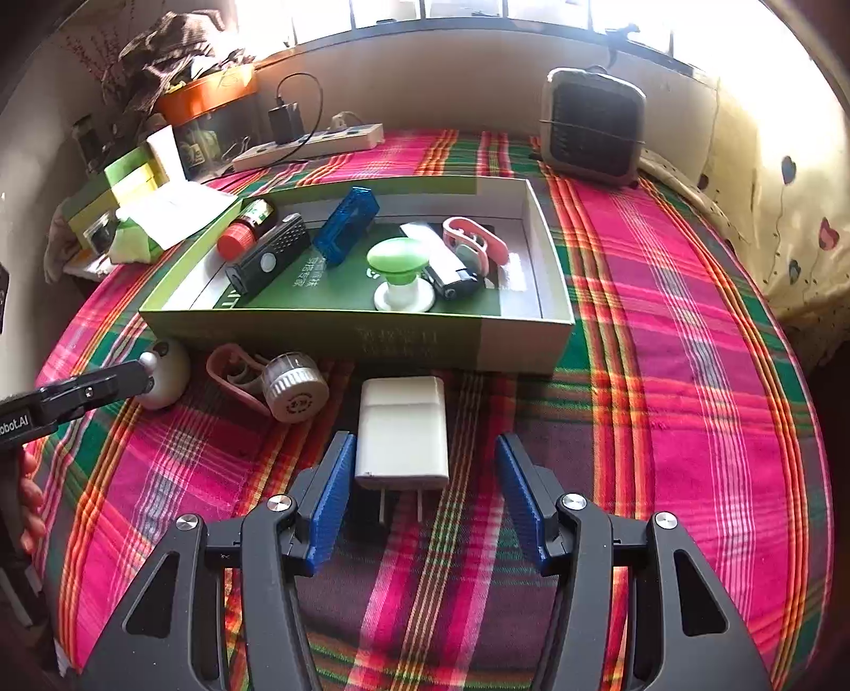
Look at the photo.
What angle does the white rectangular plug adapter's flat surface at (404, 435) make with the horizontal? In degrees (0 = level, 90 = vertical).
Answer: 1°.
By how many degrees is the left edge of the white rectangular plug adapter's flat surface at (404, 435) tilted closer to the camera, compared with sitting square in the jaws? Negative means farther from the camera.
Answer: -2
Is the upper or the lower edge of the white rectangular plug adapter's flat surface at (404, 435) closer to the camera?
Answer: The lower edge.
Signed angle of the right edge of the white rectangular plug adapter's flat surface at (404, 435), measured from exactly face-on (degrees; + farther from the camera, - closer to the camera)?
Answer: -5
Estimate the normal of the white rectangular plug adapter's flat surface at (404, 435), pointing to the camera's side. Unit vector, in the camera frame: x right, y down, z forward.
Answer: x=-0.03, y=-0.64, z=-0.77
